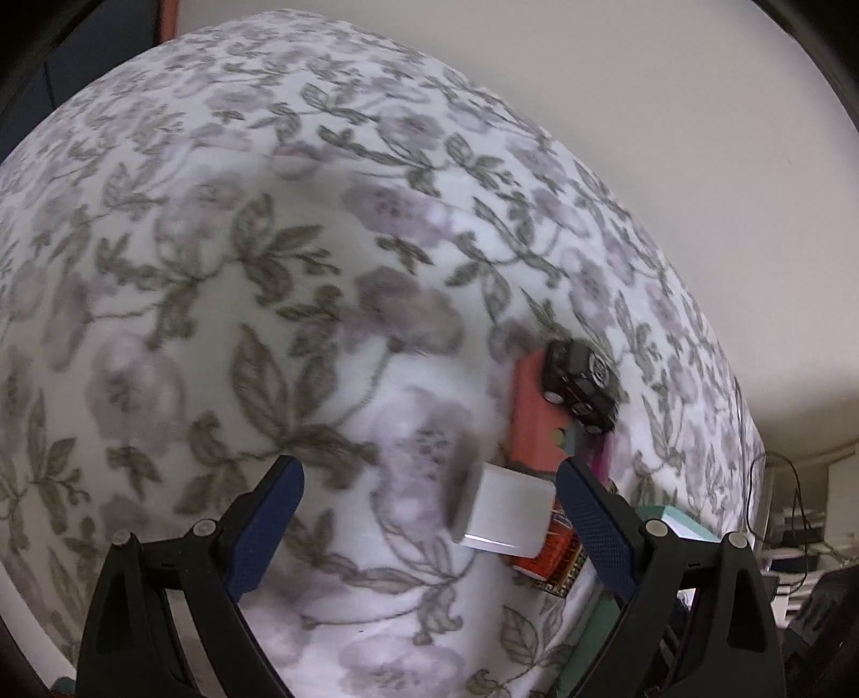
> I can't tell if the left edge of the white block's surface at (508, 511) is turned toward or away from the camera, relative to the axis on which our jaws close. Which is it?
toward
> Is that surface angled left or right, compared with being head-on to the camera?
right
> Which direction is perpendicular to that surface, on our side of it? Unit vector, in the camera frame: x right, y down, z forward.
[0.21, -0.39, -0.90]
